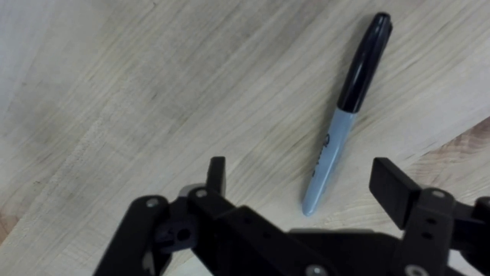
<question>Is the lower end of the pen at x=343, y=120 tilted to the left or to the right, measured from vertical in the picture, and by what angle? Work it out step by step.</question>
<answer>Ends: lower x=306, y=215; upper x=385, y=13
Result: 21 deg left</answer>
